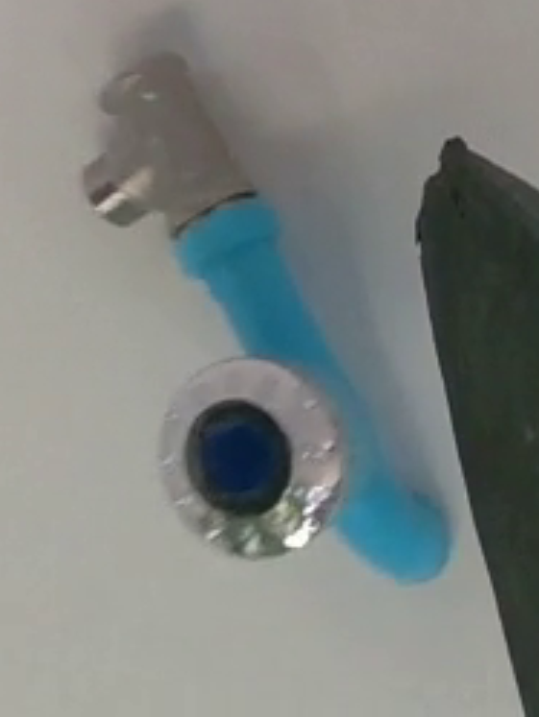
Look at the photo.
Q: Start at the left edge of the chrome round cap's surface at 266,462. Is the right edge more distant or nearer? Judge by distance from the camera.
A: nearer
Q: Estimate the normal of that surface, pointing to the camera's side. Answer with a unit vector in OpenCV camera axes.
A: x=-0.27, y=-0.04, z=-0.96
